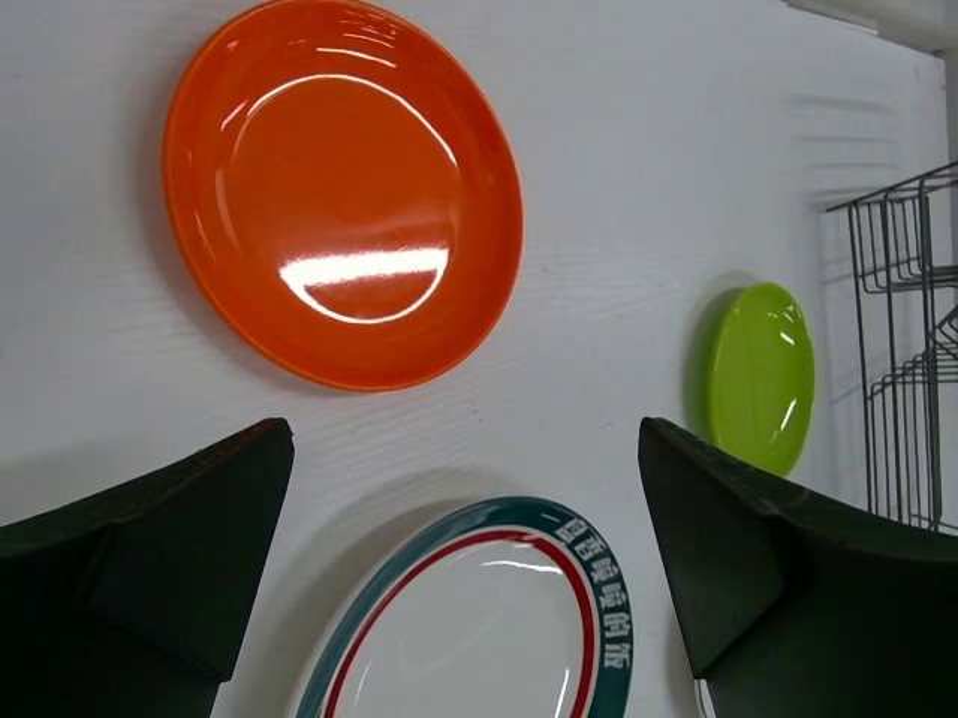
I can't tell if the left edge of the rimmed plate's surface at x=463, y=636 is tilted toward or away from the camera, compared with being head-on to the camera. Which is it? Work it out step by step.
Normal (right, down, forward): x=0.60, y=0.03, z=-0.80
Result: Toward the camera
